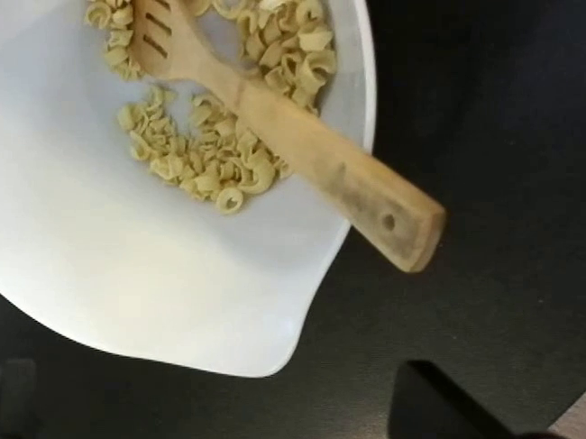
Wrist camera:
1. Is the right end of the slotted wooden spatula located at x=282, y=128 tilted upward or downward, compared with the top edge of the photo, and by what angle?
Down by 37°
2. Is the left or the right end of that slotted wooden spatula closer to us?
Right
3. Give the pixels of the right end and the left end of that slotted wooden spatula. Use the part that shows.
x=443, y=249 and x=125, y=10
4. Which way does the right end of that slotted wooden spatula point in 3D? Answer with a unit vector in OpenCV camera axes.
x=0.50, y=0.48, z=-0.72
